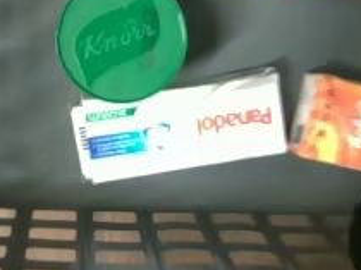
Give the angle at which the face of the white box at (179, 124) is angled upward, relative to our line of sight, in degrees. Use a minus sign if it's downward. -11
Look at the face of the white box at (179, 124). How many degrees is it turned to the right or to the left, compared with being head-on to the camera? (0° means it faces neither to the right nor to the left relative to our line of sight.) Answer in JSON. {"direction": "right", "degrees": 11}
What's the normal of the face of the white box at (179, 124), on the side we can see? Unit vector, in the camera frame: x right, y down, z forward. (0.18, 0.21, -0.96)
